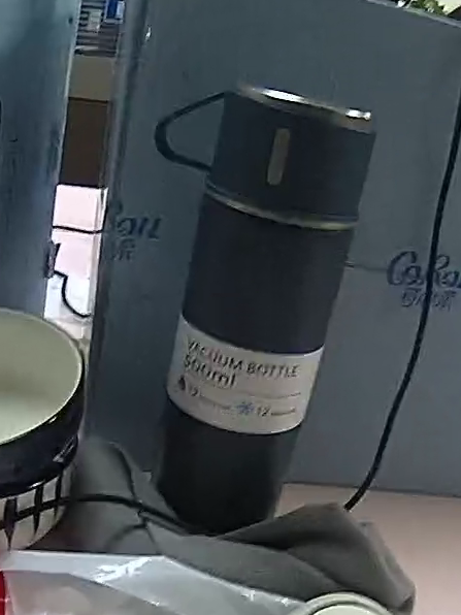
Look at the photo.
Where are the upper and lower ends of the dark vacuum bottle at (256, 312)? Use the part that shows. (299, 94) and (210, 532)
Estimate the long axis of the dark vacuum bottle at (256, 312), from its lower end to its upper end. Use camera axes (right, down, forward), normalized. (0.18, -0.93, -0.31)
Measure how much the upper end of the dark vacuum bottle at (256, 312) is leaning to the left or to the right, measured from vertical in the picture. right by 11°
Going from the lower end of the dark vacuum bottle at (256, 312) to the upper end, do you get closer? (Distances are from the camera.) yes
